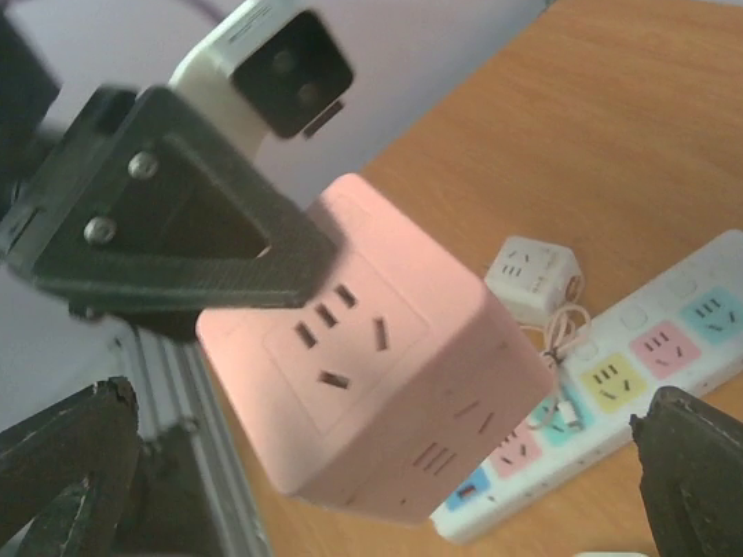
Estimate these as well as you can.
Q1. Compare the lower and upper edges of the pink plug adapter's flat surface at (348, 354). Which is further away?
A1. Upper.

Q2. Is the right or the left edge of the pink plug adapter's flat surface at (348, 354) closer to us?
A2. Right.

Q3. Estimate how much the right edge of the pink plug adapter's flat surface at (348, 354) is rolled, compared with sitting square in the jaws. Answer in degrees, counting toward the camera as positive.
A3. 28

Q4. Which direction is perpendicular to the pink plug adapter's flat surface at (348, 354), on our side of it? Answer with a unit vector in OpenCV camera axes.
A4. x=-0.50, y=-0.41, z=-0.76

